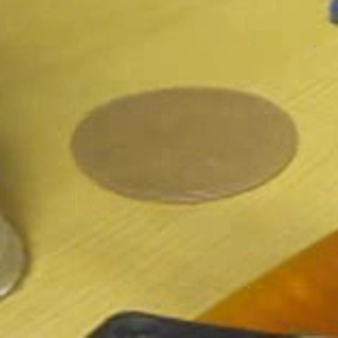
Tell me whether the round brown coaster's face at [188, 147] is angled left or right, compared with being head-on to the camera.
Left
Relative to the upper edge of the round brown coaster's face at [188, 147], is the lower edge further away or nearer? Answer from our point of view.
Nearer
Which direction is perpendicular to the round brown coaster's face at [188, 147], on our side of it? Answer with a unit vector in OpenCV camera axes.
(-0.18, -0.78, -0.60)
